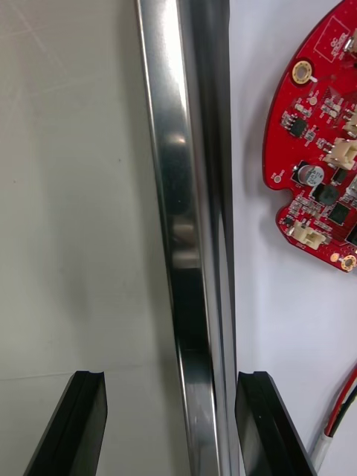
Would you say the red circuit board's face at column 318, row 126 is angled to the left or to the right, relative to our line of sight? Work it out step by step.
Normal (right, down, forward): x=0.17, y=0.32, z=-0.93
Result: to the right
